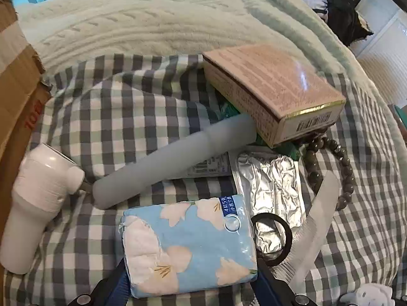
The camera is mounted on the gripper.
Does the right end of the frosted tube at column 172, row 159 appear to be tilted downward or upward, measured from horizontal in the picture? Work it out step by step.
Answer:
Ends: right column 254, row 123; left column 93, row 202
Result: Upward
